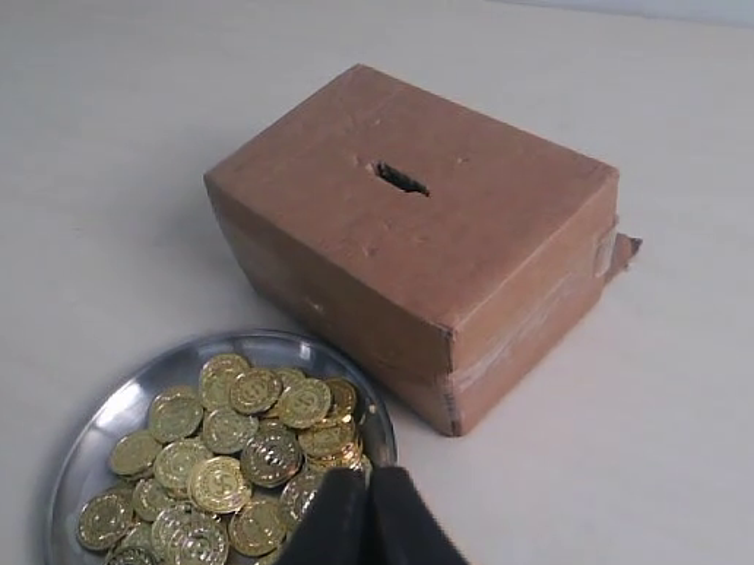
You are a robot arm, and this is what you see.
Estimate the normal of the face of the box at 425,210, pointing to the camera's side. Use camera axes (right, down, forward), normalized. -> x=-0.19, y=-0.65, z=-0.74
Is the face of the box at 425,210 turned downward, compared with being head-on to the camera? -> No
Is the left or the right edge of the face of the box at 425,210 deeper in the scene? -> Left
